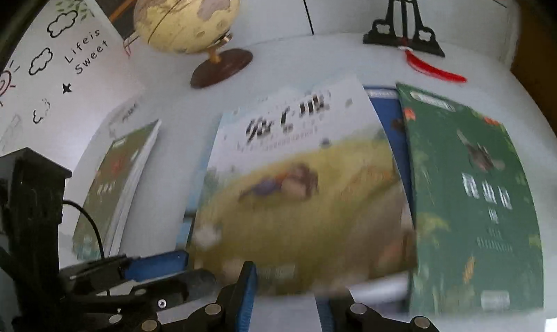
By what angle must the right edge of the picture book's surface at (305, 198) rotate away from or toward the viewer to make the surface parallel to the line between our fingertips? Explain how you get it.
Normal (right, down, forward): (-0.41, -0.57, -0.71)
Line between the fingertips: (1.00, 0.00, -0.01)
Result: Turn it away from the viewer by 24°.
